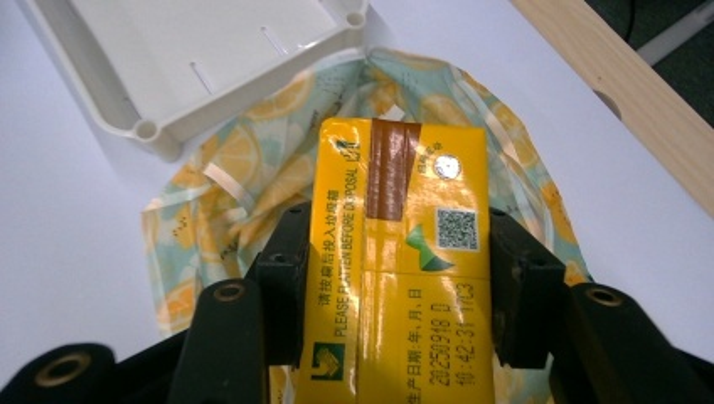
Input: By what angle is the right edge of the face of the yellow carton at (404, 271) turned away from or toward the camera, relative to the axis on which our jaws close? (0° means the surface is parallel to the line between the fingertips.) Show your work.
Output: Normal (right, down, forward): (0.02, -0.30, -0.95)
Line between the fingertips: (1.00, 0.01, 0.01)
Result: 1° away from the camera
